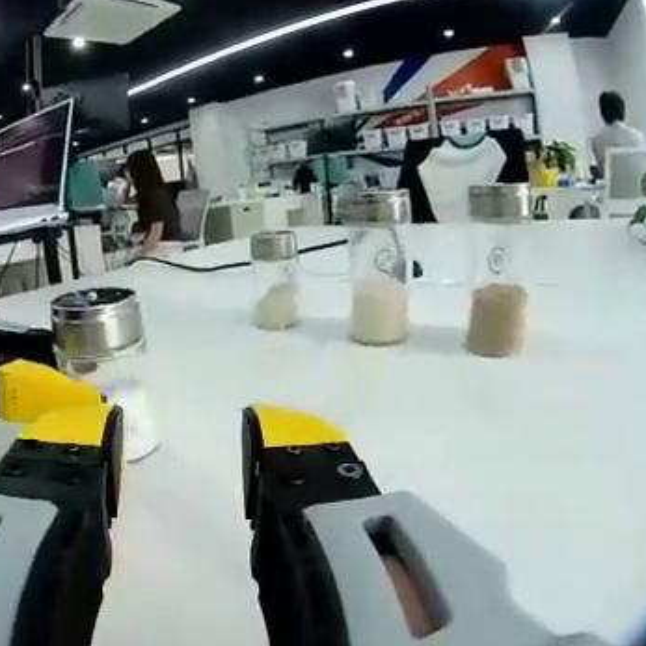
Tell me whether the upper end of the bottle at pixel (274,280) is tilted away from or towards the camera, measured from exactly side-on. Towards the camera.
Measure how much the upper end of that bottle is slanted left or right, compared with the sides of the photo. Left by 4 degrees.
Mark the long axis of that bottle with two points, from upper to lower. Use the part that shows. (270,230) and (278,330)
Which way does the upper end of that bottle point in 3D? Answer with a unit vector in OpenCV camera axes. x=-0.05, y=-0.95, z=-0.31
